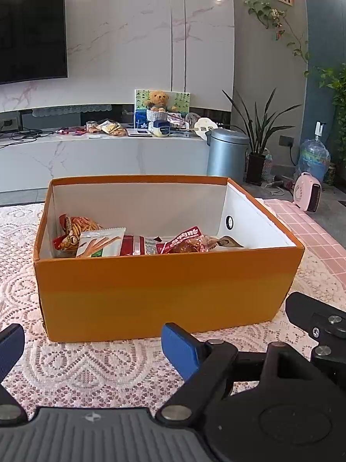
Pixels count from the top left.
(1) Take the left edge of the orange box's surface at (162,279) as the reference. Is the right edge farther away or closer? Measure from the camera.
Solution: farther away
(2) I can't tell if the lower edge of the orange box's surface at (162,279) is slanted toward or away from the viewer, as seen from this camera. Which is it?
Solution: away
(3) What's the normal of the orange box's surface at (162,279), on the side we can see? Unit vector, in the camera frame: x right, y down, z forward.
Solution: (0.28, 0.50, -0.82)
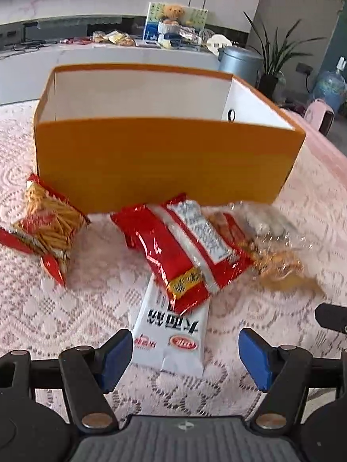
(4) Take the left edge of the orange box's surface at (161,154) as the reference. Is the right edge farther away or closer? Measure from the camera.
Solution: farther away
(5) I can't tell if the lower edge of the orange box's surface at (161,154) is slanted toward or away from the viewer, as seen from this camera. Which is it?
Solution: away
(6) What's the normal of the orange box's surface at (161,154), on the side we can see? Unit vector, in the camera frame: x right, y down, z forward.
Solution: (0.26, 0.72, -0.65)
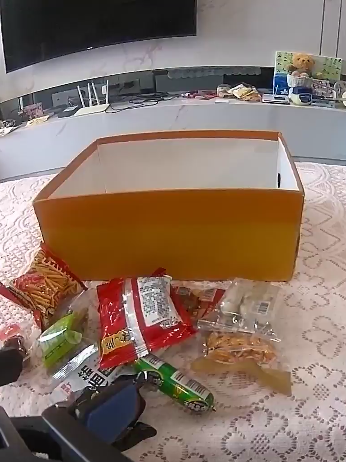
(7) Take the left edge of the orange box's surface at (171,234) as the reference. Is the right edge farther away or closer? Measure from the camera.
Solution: closer
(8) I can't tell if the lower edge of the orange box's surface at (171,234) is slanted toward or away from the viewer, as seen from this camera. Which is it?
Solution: away
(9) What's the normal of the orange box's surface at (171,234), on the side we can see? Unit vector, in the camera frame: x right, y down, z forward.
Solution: (-0.15, 0.54, -0.83)
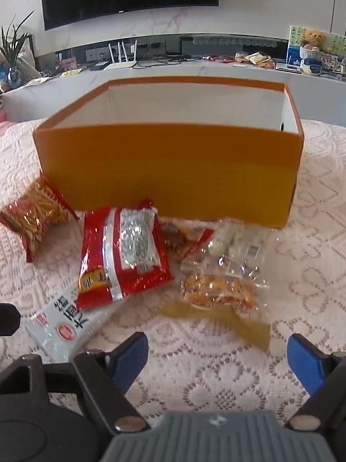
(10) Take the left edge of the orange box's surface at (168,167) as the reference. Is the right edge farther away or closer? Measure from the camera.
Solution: closer
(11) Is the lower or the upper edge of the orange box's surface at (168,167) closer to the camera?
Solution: upper
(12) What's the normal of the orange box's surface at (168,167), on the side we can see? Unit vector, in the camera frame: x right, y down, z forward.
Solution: (-0.23, 0.66, -0.71)
